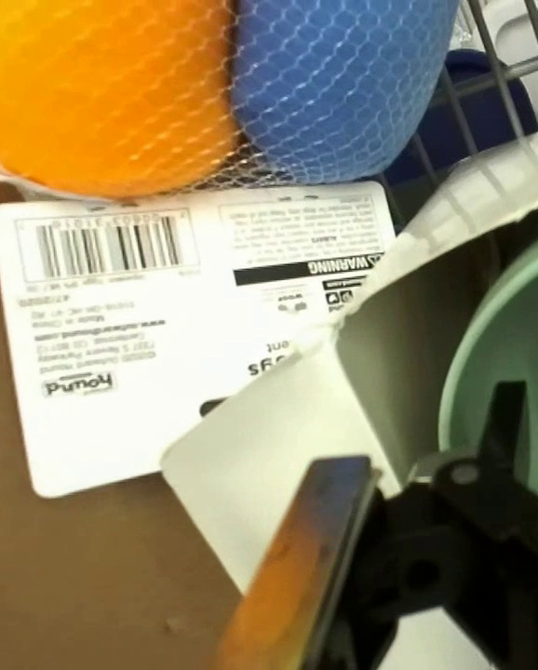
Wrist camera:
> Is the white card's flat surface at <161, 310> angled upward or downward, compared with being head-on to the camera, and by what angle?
17° up
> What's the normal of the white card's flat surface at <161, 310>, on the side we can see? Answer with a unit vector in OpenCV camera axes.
[0.06, -0.26, -0.96]
